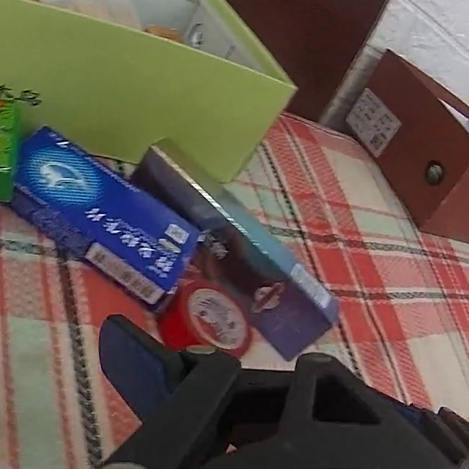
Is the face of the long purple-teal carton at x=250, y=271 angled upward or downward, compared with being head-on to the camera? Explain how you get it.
Normal (right, down, forward): [-0.30, 0.34, -0.89]
Result: downward
